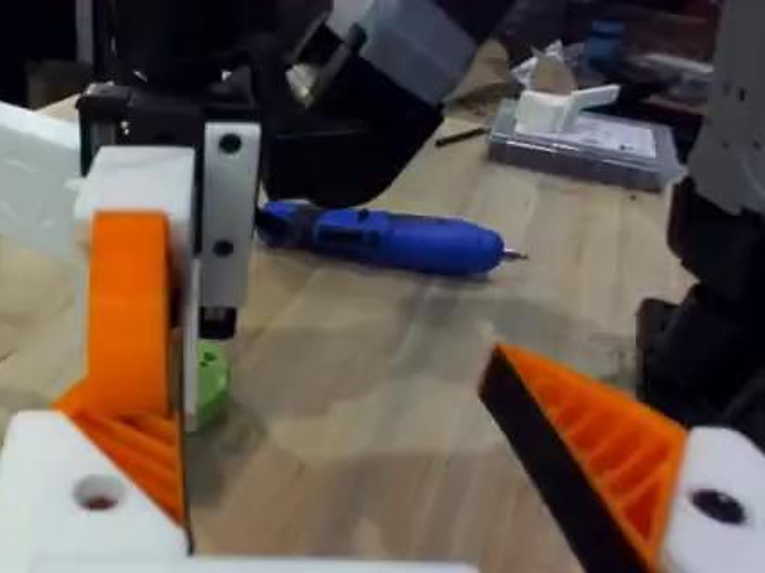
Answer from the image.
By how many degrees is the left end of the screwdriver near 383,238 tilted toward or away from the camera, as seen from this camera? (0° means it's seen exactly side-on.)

3 deg toward the camera

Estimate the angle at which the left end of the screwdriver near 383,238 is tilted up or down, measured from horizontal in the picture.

8 deg up

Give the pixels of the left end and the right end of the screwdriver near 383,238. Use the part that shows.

255,220 and 526,258

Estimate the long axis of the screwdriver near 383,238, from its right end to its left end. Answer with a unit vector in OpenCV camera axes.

(-0.98, -0.17, -0.06)

